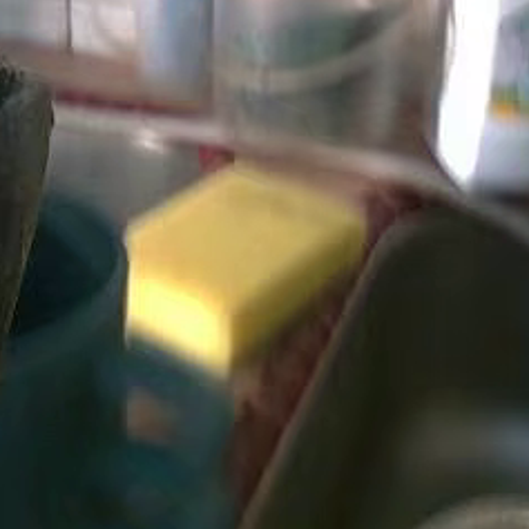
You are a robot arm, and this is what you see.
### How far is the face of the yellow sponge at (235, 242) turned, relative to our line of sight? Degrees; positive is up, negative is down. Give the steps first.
Normal (right, down, forward): [-0.01, -0.82, -0.57]
Result: 57

